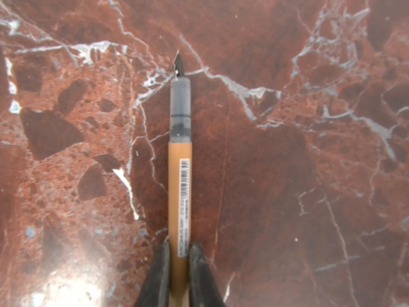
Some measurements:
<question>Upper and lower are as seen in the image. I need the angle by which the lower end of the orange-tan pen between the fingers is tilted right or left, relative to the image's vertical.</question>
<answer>0 degrees</answer>
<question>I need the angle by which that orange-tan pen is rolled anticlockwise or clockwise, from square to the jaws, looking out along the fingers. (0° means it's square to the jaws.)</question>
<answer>clockwise by 1 degree</answer>
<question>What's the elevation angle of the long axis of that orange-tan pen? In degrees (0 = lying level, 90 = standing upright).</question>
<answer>3 degrees</answer>
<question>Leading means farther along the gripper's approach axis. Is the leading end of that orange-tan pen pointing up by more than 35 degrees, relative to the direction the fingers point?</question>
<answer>yep</answer>
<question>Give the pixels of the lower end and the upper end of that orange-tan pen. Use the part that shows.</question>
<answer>(179, 306) and (180, 52)</answer>
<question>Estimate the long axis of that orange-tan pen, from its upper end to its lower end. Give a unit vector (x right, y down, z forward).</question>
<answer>(0.01, 1.00, -0.04)</answer>
